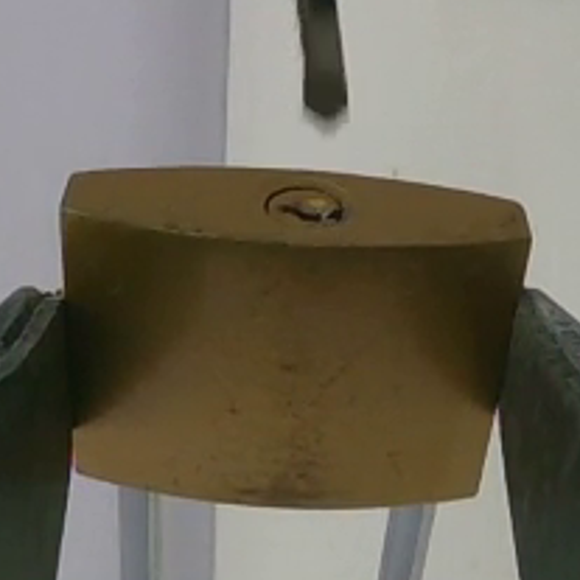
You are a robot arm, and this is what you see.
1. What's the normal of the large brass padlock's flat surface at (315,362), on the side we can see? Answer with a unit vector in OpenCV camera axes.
[-0.01, 0.59, -0.81]
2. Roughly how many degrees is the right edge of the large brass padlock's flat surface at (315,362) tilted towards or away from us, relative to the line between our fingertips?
0°.
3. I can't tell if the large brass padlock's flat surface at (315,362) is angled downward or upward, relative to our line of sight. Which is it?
Down.
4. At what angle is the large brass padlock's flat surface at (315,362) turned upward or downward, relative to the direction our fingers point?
Up by 20°.
